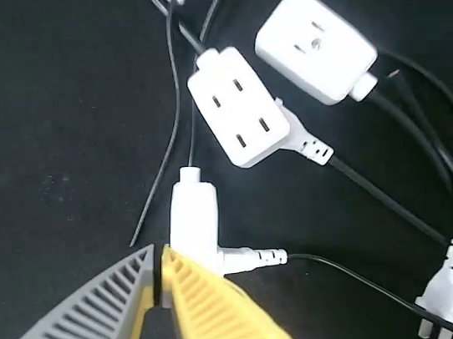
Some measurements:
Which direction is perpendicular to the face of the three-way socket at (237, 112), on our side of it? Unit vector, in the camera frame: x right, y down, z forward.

[-0.15, -0.03, -0.99]

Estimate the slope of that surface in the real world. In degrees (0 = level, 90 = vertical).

10 degrees

